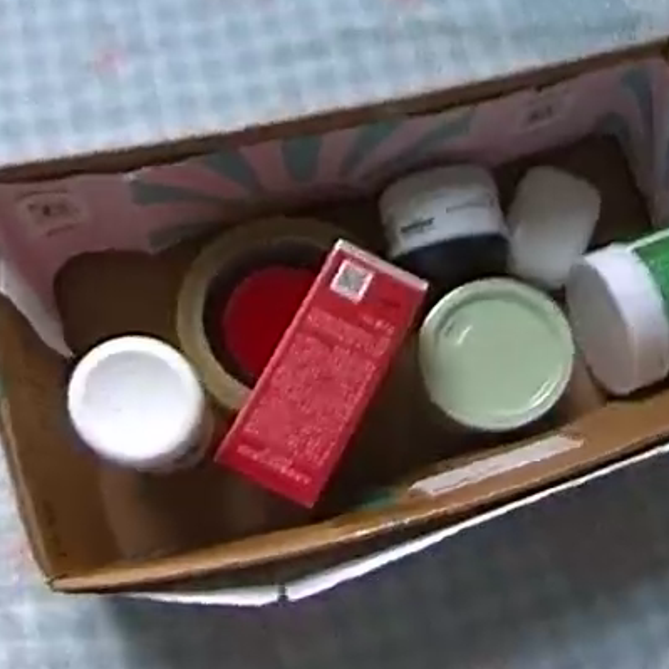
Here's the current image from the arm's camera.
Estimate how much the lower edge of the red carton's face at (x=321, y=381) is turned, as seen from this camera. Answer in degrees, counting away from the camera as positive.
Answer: -8
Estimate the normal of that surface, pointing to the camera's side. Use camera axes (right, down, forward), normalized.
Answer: x=0.10, y=-0.19, z=-0.98
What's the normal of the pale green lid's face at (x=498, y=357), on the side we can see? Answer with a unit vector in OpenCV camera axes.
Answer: x=-0.01, y=-0.21, z=-0.98
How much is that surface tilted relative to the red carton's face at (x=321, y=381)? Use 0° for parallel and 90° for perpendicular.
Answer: 6 deg
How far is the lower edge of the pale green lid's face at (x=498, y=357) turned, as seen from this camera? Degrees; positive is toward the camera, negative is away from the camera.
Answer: 11
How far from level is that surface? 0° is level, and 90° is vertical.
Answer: 4 deg
